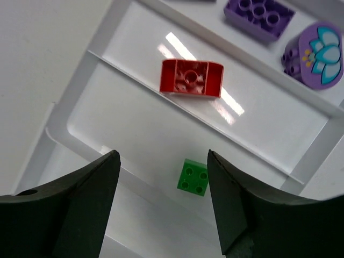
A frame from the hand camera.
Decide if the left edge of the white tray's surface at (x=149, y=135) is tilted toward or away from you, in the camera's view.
away
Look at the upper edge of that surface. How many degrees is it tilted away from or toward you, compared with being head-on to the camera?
6 deg toward
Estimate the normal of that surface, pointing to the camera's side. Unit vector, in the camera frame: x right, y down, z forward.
[-0.11, 0.08, -0.99]
